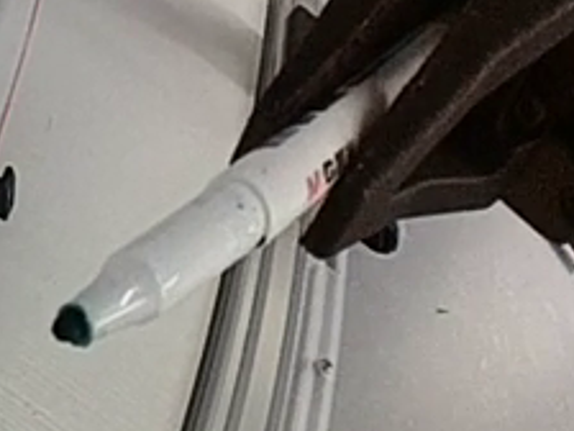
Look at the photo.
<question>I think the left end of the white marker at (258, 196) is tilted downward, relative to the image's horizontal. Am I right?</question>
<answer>yep</answer>
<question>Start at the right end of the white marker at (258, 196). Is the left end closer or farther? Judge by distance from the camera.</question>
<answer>closer</answer>
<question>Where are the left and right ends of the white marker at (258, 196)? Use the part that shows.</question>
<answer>(62, 344) and (442, 29)</answer>
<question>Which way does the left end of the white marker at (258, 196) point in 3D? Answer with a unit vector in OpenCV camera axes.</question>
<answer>(-0.49, 0.41, -0.77)</answer>
